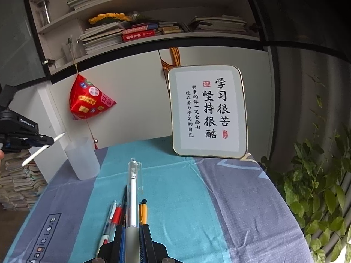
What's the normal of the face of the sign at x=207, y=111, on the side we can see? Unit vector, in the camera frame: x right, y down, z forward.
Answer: [-0.23, -0.04, -0.97]
